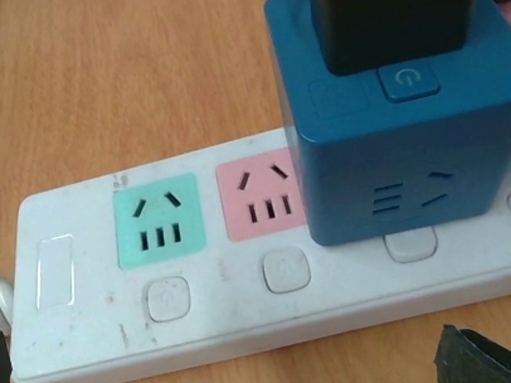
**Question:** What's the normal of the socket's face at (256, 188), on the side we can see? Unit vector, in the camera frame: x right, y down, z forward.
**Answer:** (-0.15, -0.47, -0.87)

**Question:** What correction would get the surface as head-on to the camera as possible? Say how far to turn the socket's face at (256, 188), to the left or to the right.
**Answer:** turn it to the right by 10 degrees

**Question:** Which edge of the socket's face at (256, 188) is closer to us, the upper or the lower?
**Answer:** the lower edge

